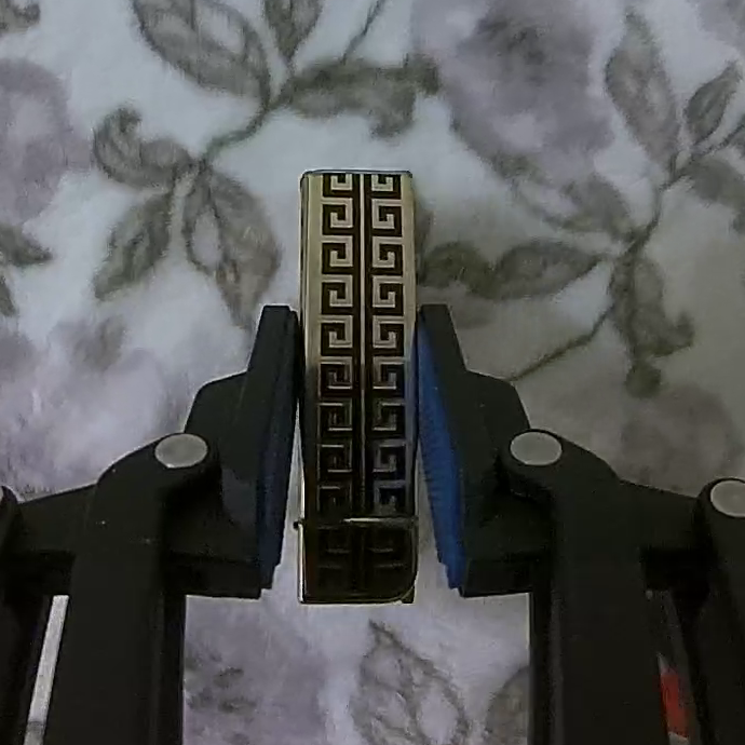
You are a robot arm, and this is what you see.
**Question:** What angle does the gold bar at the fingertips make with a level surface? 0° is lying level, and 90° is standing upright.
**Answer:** 2°

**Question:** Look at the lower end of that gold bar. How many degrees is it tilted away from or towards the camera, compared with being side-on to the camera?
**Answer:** towards the camera by 4°

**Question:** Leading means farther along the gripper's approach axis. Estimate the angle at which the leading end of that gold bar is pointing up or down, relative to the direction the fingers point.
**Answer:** up by 51°

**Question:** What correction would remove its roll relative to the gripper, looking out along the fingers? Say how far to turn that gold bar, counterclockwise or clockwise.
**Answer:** turn it counterclockwise by 1°

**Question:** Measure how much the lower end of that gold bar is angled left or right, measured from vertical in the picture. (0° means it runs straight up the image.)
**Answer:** left by 1°

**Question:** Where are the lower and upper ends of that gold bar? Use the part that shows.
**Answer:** [357, 603] and [362, 172]

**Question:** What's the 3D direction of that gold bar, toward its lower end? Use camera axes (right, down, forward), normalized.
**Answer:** [-0.01, 1.00, -0.08]

